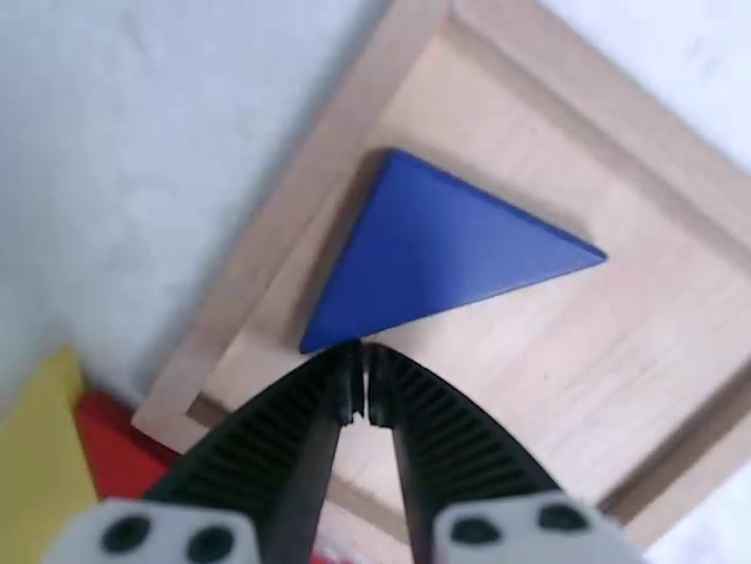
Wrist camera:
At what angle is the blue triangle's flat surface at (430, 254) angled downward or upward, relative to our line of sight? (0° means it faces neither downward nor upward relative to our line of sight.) 19 deg downward
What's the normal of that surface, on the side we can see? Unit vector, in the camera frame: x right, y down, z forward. x=-0.04, y=0.37, z=-0.93
